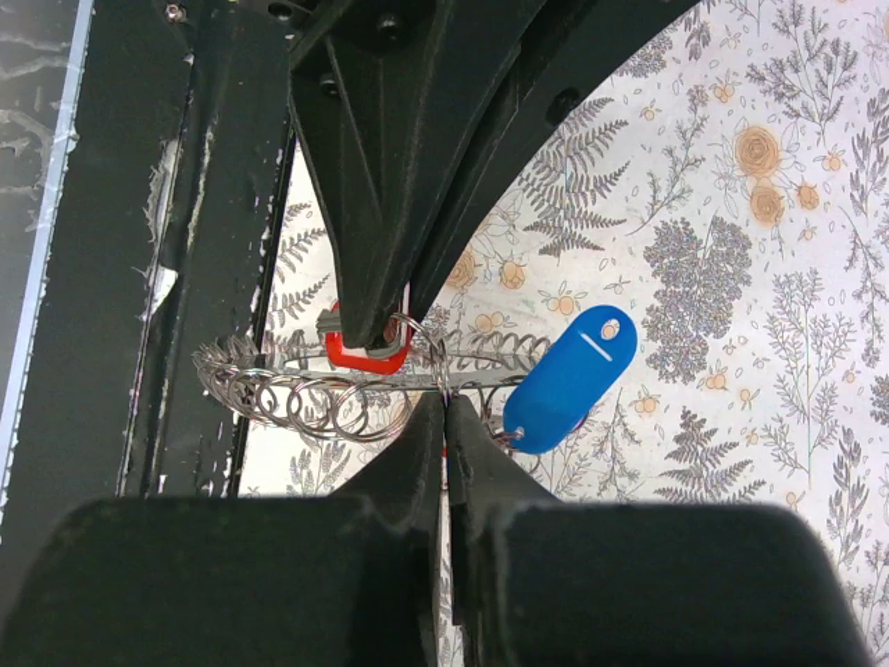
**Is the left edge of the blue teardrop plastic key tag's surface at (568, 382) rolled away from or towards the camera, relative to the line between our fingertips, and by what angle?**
16° away from the camera

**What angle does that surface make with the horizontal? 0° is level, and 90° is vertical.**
28°

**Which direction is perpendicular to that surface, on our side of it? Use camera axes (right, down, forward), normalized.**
[-0.28, -0.11, -0.95]

